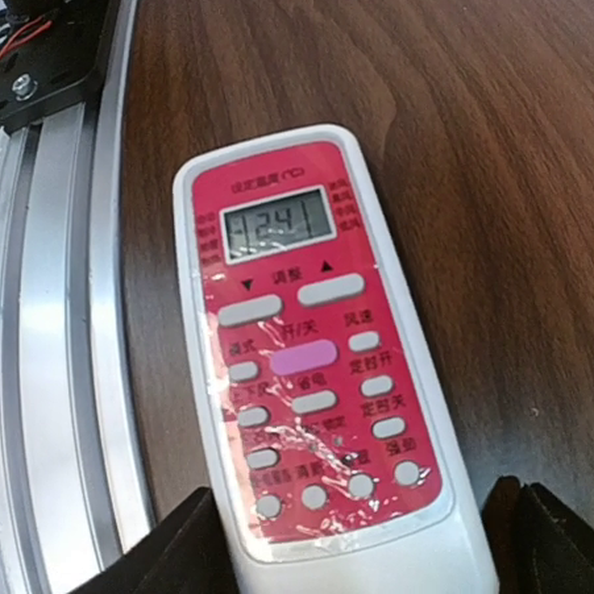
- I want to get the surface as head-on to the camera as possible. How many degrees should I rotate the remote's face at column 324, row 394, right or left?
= turn it 7 deg right
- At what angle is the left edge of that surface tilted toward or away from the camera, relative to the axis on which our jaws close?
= 1 deg away
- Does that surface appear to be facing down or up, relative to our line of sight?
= up
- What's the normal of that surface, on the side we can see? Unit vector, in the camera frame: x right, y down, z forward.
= [-0.17, -0.39, -0.91]
